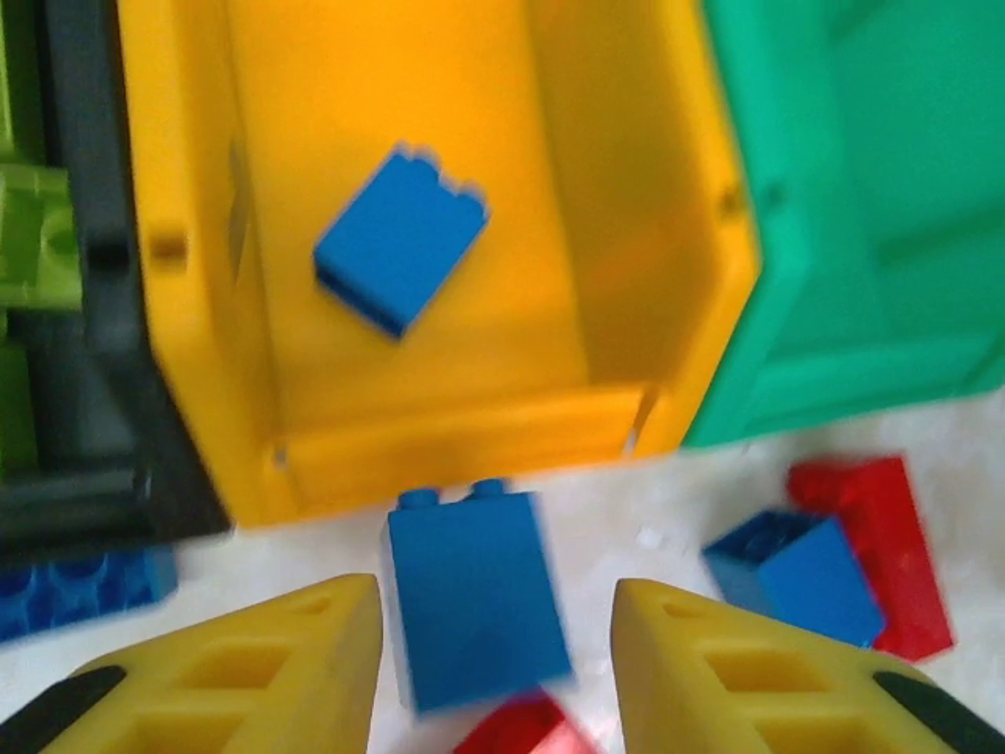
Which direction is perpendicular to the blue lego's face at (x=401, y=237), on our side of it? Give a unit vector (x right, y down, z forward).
(0.23, -0.10, -0.97)
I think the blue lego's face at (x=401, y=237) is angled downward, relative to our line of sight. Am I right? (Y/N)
N
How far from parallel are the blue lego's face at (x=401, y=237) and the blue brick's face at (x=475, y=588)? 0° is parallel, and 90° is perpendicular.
13 degrees
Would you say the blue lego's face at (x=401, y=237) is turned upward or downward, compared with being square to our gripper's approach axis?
Up
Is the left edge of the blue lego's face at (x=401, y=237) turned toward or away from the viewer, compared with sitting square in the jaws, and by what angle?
13 degrees toward
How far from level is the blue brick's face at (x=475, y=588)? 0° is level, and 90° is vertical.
14 degrees
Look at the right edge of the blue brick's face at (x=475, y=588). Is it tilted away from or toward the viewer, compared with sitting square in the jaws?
Away
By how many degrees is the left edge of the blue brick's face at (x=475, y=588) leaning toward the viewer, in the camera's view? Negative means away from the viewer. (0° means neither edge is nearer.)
10
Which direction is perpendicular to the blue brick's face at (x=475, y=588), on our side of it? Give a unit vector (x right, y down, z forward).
(0.21, -0.32, -0.92)
